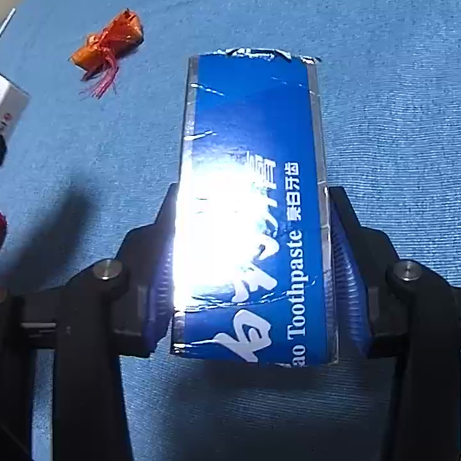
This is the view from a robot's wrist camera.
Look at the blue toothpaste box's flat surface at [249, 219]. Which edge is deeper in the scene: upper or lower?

Upper.

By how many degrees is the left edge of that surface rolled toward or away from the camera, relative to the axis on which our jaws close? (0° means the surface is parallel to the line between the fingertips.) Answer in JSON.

{"direction": "toward", "degrees": 1}

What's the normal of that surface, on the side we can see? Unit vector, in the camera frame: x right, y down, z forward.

x=-0.02, y=-0.19, z=-0.98

